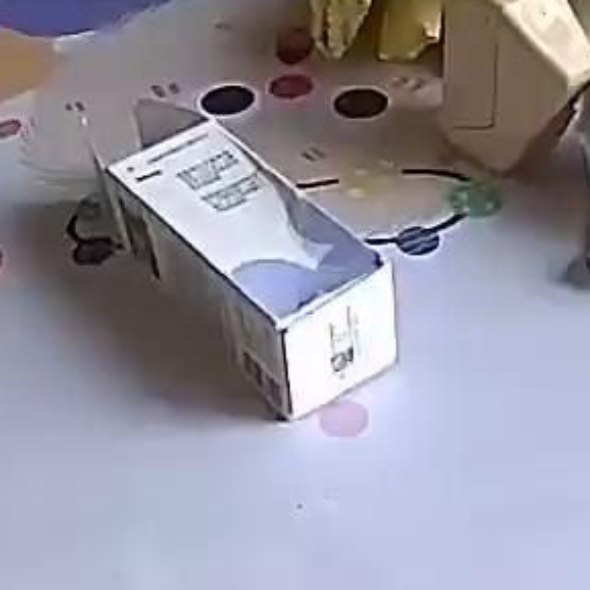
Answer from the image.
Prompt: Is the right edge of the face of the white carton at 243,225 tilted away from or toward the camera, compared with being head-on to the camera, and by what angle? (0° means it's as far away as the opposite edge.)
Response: toward the camera by 5°

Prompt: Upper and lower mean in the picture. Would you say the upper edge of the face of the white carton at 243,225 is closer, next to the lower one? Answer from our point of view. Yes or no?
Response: no

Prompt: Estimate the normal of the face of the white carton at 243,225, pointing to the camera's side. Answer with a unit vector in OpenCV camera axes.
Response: (-0.03, -0.75, -0.66)

